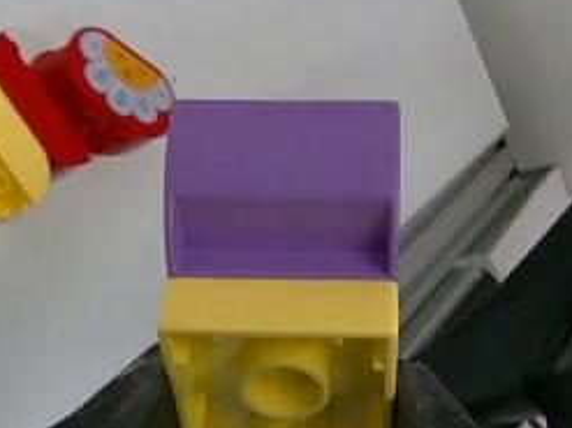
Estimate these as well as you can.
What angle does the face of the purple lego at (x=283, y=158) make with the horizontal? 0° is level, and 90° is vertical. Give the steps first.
Normal (right, down, forward): [-0.03, -0.25, -0.97]
Up: [0.74, -0.25, -0.62]
Result: 50 deg

